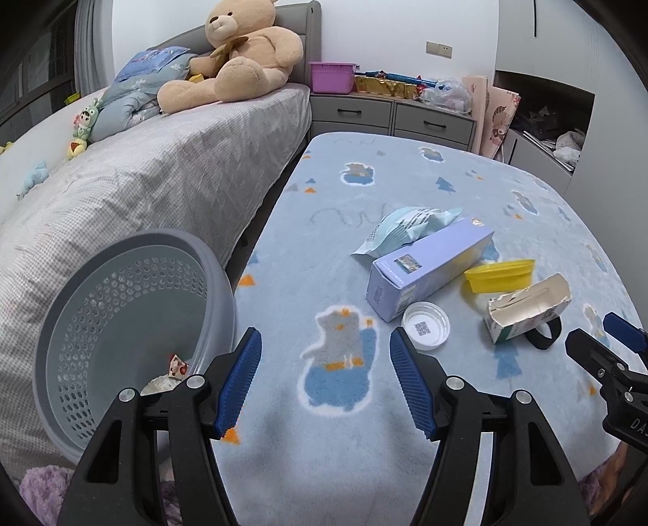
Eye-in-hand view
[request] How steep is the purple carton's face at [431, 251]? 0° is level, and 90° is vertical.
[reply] 1°
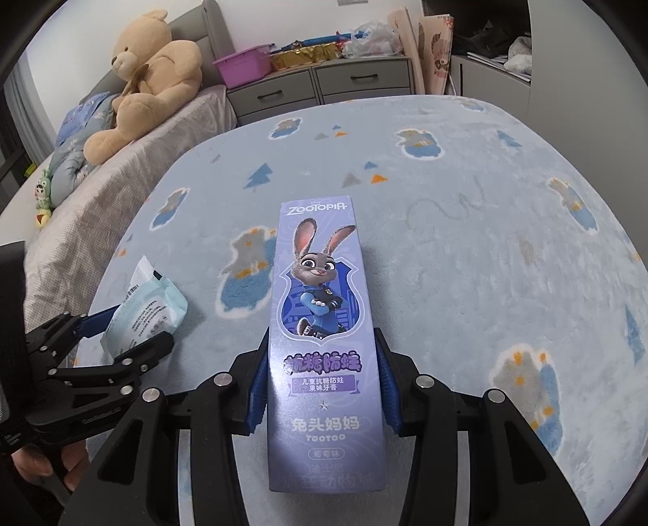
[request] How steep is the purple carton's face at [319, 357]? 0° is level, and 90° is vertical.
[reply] 8°
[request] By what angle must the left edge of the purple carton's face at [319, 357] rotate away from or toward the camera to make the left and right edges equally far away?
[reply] turn it 6° toward the camera
